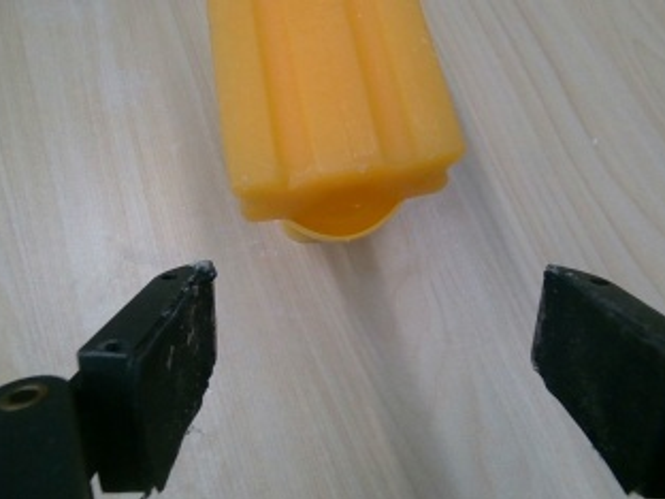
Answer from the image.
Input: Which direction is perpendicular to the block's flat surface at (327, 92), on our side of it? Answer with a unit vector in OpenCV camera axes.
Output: (0.00, -0.29, -0.96)
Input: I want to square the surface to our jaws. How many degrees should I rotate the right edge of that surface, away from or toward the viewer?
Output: Turn it 1° away from the viewer.
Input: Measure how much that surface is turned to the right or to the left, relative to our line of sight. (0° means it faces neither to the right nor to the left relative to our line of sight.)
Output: 1° left.
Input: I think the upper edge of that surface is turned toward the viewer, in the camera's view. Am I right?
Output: No.
